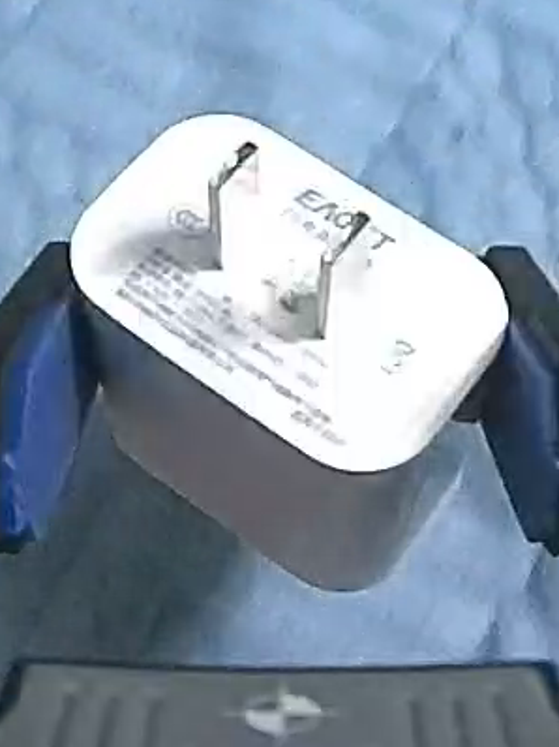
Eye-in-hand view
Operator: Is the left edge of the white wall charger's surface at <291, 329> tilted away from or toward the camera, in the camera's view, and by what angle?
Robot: Toward the camera by 2 degrees
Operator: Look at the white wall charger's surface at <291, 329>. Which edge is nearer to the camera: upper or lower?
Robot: The lower edge
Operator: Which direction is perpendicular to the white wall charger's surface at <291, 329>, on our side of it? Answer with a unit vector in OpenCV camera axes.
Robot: [0.03, -0.43, -0.90]
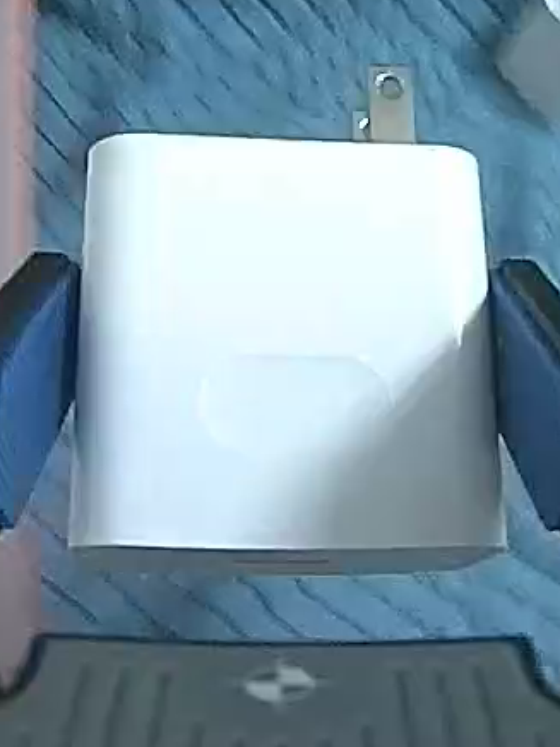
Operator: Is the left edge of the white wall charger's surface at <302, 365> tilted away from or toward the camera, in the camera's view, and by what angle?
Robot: Toward the camera by 6 degrees
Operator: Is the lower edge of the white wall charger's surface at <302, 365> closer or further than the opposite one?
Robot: Closer
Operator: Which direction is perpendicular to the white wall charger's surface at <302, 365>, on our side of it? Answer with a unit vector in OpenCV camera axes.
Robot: [0.09, -0.20, -0.97]
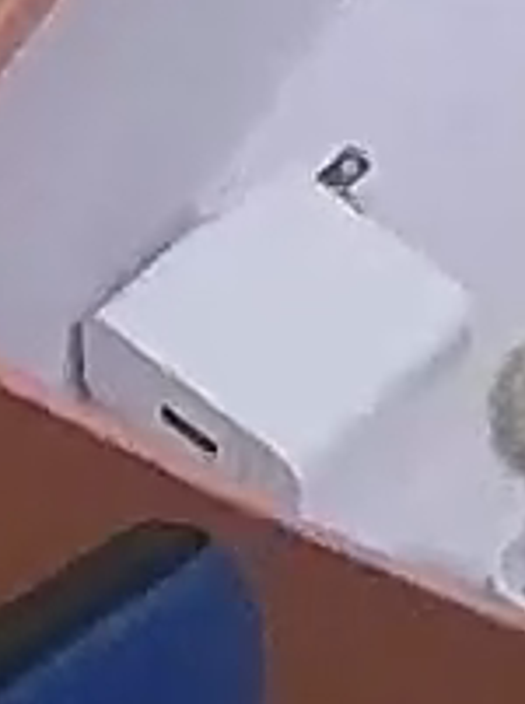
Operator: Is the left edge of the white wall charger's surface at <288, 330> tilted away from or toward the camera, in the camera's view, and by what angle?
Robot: Toward the camera by 6 degrees
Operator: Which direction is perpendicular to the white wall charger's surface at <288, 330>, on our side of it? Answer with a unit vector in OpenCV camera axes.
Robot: [0.08, -0.55, -0.83]
